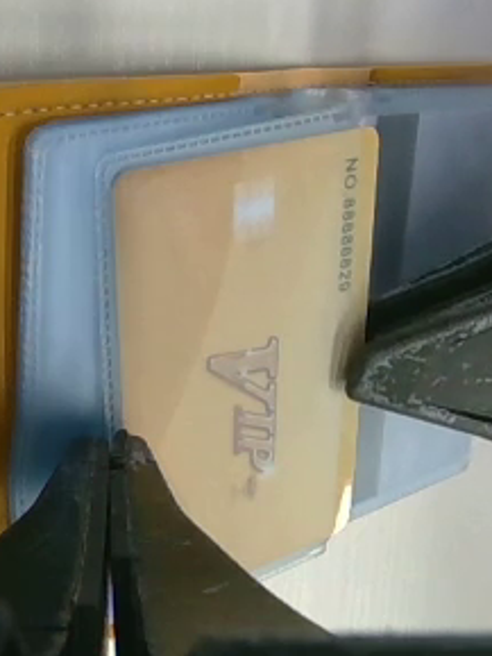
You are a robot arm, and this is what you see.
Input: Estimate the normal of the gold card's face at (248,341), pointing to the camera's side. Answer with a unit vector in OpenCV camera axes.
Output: x=0.67, y=0.27, z=-0.69
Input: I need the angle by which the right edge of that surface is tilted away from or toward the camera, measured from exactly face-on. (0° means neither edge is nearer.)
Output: Away by 45°
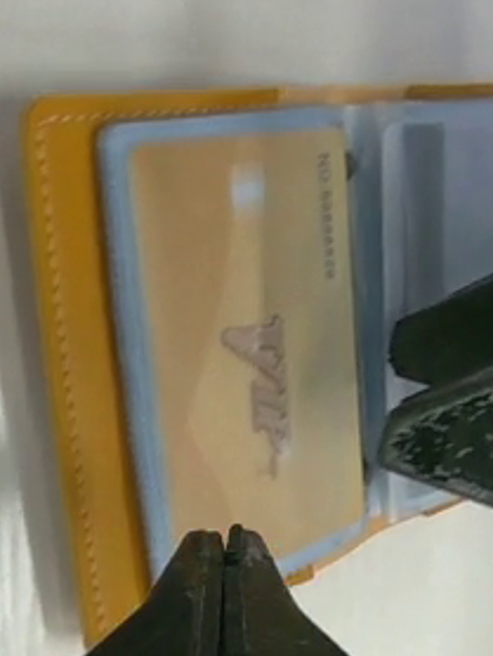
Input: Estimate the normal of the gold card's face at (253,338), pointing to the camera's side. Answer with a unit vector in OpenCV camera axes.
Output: x=0.60, y=0.08, z=-0.79
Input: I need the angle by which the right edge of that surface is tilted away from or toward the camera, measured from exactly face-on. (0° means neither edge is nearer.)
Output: Away by 38°
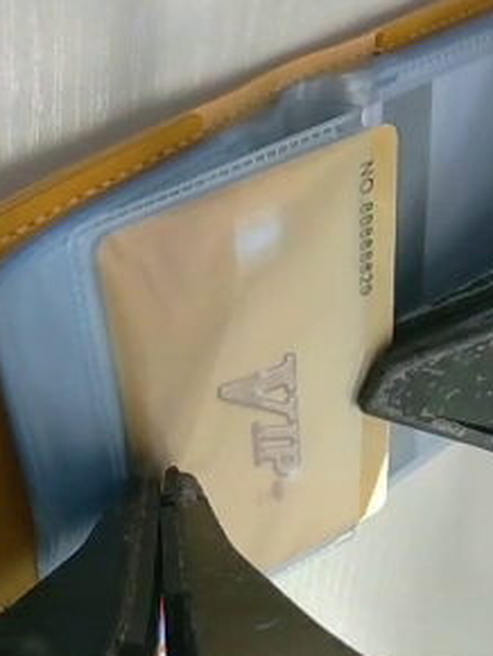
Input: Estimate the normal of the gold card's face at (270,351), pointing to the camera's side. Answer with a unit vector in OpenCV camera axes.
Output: x=0.65, y=0.34, z=-0.68
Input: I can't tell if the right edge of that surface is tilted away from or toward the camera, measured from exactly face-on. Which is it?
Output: Away
